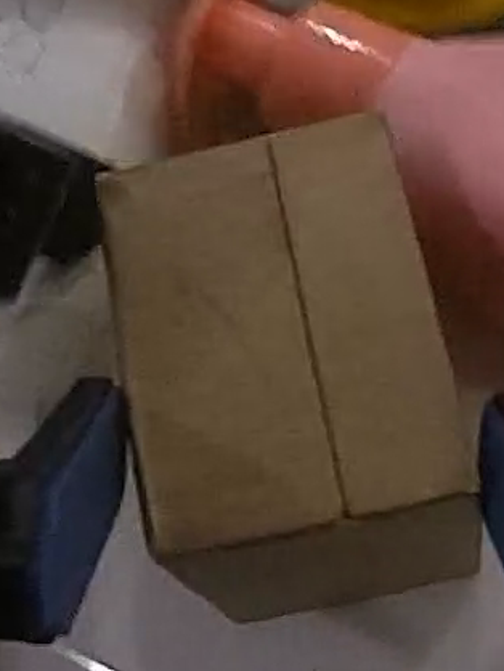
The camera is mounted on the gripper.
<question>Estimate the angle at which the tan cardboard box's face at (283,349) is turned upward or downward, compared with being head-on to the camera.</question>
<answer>upward by 22 degrees</answer>
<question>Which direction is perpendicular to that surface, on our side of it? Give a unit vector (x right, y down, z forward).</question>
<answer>(-0.14, -0.38, -0.91)</answer>
